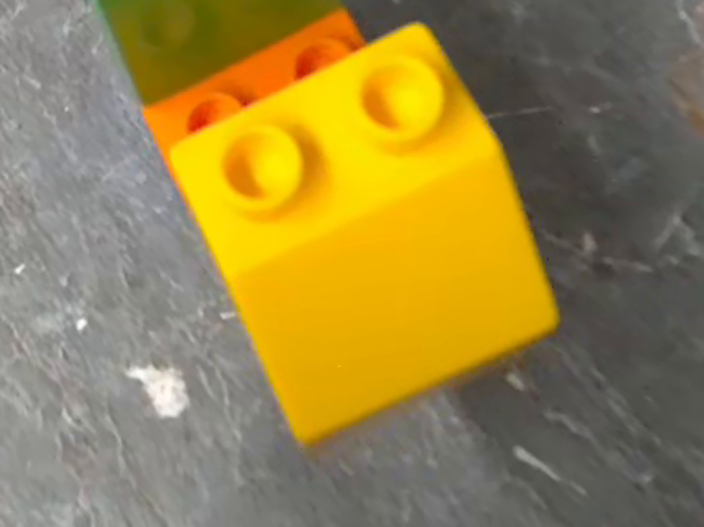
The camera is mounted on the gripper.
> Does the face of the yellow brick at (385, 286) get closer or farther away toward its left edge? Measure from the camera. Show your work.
Normal (right, down, forward): [0.32, 0.47, -0.83]
Result: Closer.
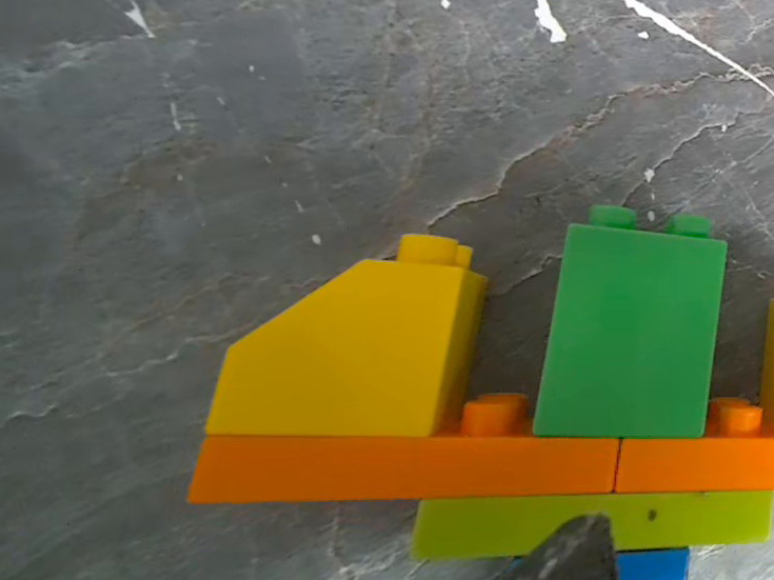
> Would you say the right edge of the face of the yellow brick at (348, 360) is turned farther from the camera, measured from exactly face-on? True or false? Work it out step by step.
Normal (right, down, forward): [-0.22, -0.10, -0.97]
Result: False.
